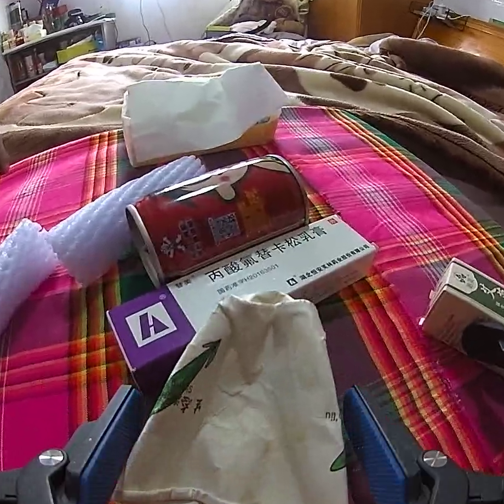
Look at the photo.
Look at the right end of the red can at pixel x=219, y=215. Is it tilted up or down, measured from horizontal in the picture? Up.
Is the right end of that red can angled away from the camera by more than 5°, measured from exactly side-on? Yep.
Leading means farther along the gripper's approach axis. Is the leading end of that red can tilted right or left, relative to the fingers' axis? Right.
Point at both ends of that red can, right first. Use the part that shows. x=301, y=182 and x=138, y=253
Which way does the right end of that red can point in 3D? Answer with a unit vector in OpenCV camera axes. (0.83, -0.41, 0.38)
